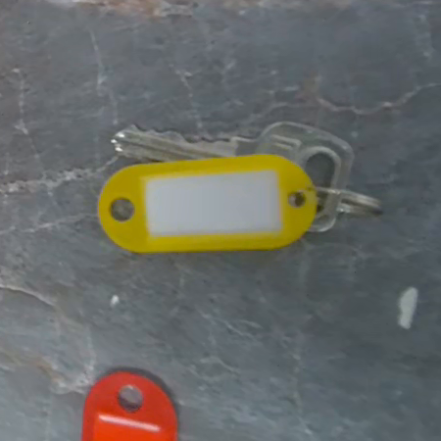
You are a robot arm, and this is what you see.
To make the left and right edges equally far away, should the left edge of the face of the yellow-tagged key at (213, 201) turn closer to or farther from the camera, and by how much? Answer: turn it farther from the camera by 3°
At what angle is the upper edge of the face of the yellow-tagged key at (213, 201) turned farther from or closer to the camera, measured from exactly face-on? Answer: farther from the camera by 6°
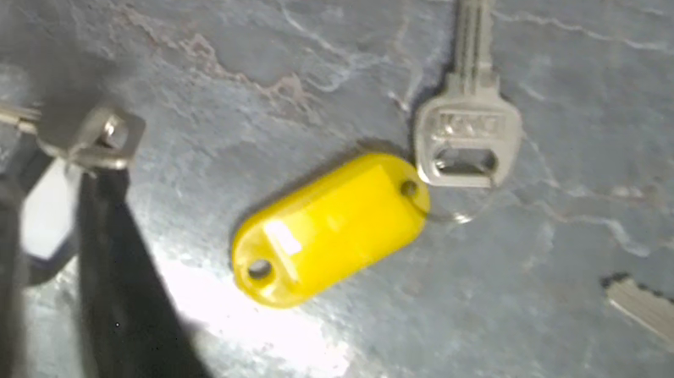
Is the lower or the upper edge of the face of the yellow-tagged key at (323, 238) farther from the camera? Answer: the lower edge
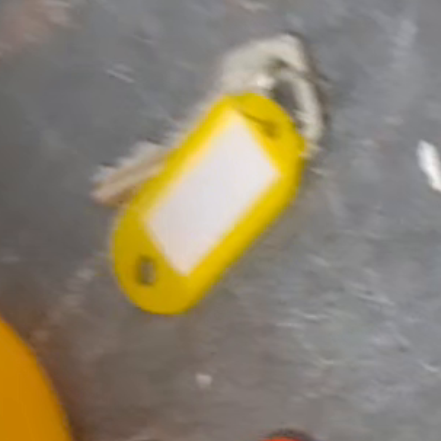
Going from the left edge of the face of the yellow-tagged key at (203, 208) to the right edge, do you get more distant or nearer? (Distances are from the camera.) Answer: nearer
